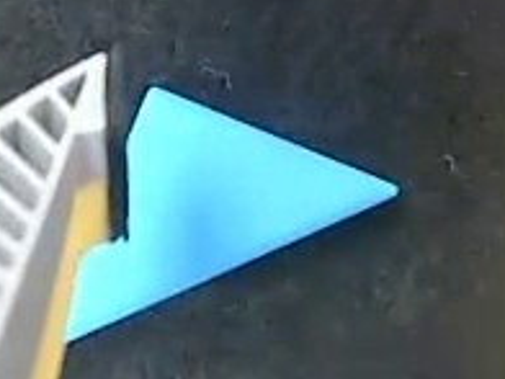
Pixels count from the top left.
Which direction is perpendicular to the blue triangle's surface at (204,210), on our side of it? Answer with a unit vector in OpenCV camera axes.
x=0.11, y=0.17, z=-0.98
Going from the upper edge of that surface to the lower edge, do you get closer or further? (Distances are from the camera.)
Further
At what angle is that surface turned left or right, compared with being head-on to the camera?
4° right
